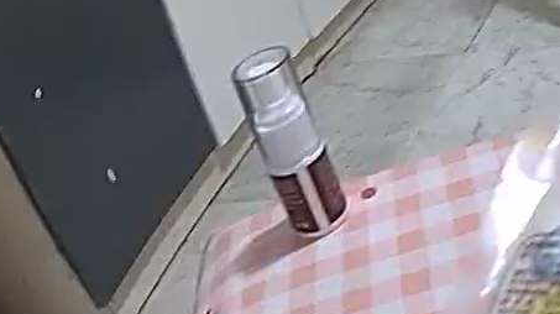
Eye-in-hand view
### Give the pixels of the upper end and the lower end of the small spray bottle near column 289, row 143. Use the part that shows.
column 256, row 53 and column 327, row 232

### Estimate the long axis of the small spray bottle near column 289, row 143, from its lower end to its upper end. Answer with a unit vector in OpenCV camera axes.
[-0.40, -0.87, -0.30]

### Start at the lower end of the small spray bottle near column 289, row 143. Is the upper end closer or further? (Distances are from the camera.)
Closer

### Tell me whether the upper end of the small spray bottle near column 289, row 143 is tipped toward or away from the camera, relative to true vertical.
Away

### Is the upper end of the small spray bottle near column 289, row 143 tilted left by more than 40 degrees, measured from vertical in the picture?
No

